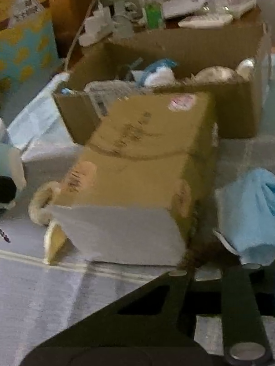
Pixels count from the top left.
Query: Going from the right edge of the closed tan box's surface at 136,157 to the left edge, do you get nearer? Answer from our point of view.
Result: no
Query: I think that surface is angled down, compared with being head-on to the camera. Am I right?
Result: no
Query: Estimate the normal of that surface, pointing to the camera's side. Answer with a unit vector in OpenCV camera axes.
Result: [-0.32, -0.71, -0.63]
